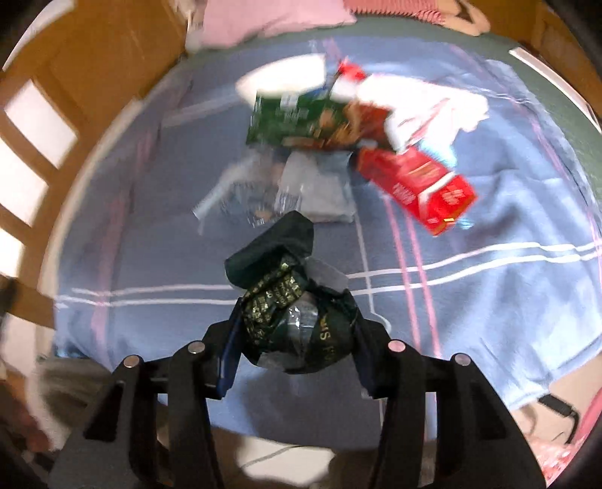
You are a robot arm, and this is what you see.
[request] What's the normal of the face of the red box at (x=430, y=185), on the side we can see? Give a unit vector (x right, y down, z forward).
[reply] (-0.12, -0.45, -0.89)
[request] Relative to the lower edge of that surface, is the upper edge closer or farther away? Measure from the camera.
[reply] farther away
